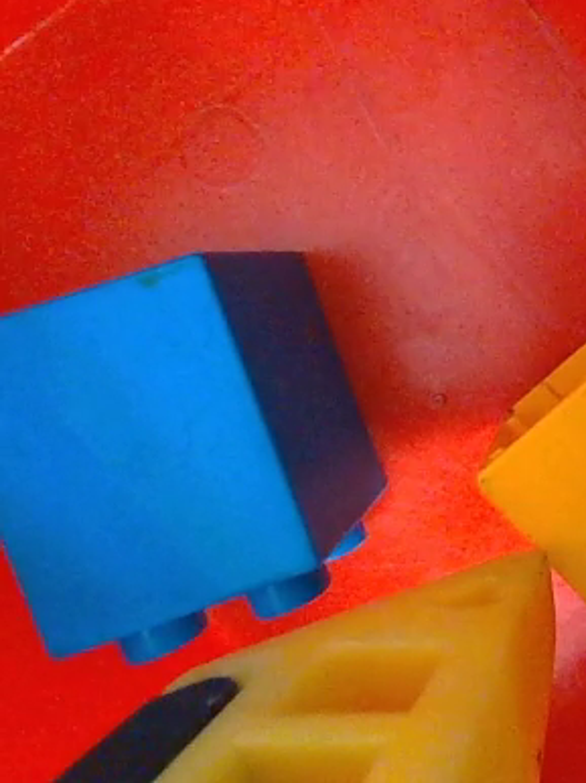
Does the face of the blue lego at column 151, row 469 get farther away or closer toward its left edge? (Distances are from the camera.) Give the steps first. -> Normal (right, down, forward): (-0.37, 0.18, -0.91)
Result: farther away
